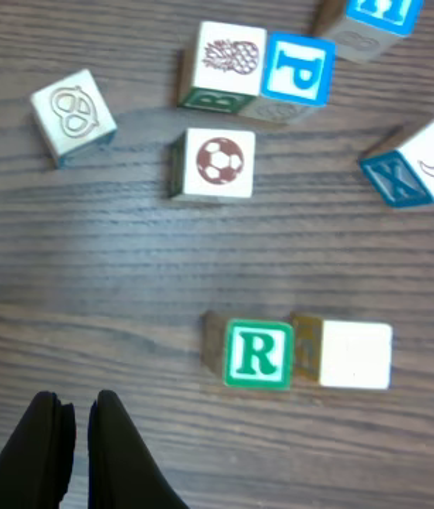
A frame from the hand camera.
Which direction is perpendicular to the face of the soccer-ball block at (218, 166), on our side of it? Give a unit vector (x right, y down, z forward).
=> [0.31, 0.02, -0.95]
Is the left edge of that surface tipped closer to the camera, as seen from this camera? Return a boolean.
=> true
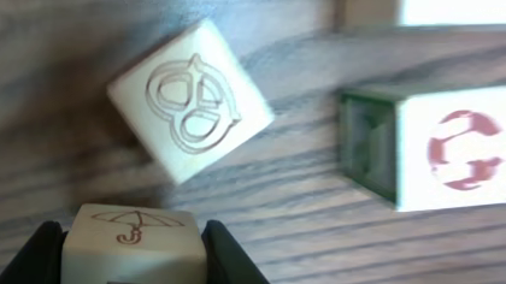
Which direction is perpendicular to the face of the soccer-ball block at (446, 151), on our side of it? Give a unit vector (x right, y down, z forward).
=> [0.29, 0.23, -0.93]
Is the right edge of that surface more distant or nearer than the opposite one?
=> more distant
